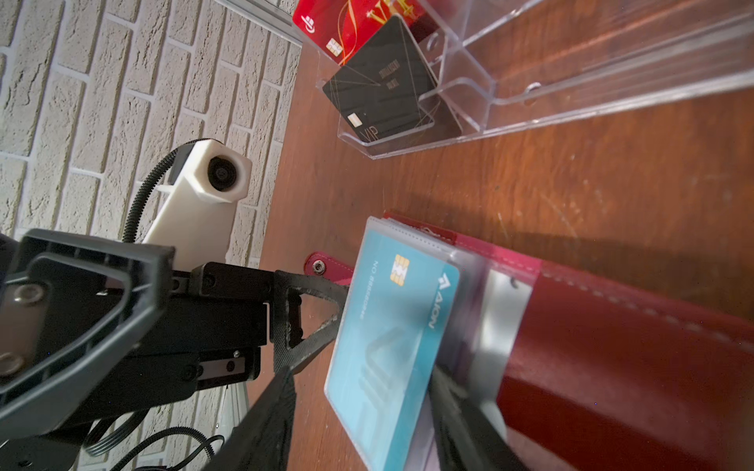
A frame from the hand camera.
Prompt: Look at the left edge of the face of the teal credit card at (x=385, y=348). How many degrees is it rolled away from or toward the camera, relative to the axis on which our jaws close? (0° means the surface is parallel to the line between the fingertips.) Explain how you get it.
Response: Normal (right, down, forward): x=-0.74, y=-0.17, z=-0.65
Line between the fingertips: x=1.00, y=0.00, z=0.07
Result: away from the camera by 51 degrees

